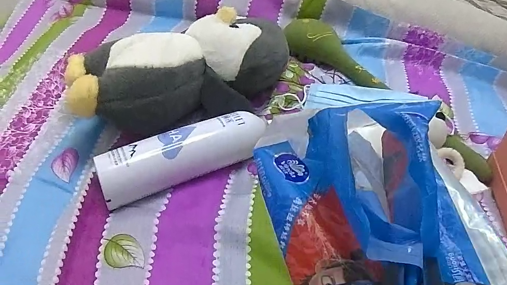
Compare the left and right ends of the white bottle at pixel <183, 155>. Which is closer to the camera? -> The left end
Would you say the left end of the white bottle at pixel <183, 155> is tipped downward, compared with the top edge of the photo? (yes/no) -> Yes
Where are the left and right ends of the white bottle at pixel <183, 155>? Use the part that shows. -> <101, 187> and <267, 126>
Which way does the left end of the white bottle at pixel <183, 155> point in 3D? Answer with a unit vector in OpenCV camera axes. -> (-0.85, 0.28, -0.44)
